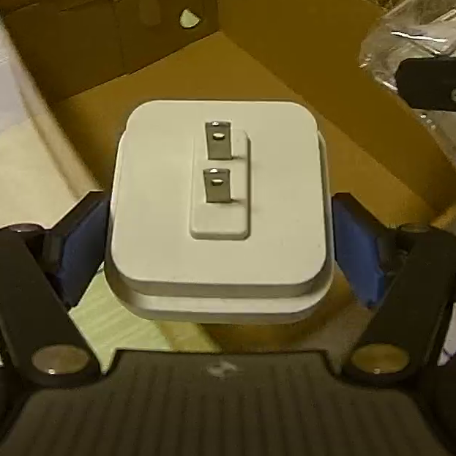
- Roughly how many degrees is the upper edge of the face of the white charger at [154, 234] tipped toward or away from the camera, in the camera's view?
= 23° away
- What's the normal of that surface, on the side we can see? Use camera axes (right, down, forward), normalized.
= x=-0.01, y=-0.41, z=-0.91
